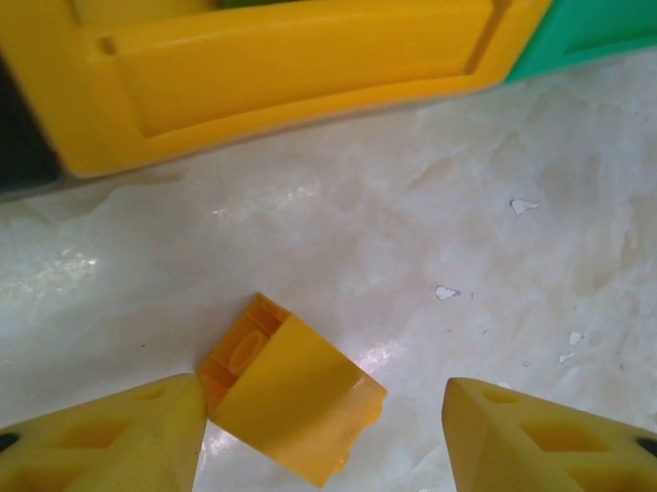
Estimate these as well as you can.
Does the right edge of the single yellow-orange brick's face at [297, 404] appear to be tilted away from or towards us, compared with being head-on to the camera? away
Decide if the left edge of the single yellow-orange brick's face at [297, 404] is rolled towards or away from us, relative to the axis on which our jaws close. towards
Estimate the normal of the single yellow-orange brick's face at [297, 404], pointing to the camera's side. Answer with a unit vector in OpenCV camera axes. x=0.38, y=0.05, z=-0.92
